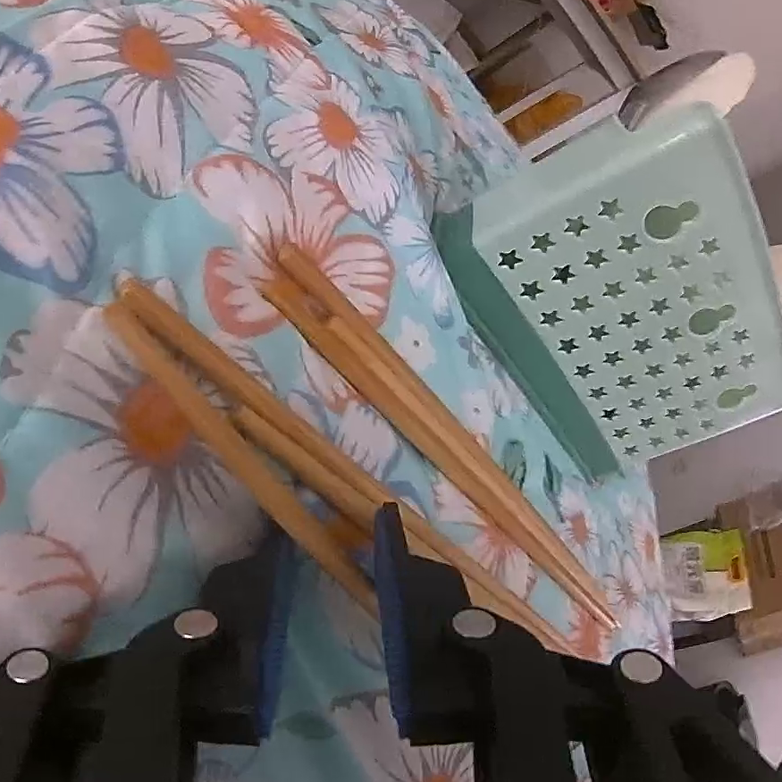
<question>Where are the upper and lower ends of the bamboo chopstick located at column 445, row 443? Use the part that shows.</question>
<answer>column 268, row 263 and column 616, row 625</answer>
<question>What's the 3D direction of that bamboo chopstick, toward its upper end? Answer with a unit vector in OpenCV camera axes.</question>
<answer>(-0.61, -0.62, -0.50)</answer>
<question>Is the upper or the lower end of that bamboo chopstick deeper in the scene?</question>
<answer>The lower end</answer>
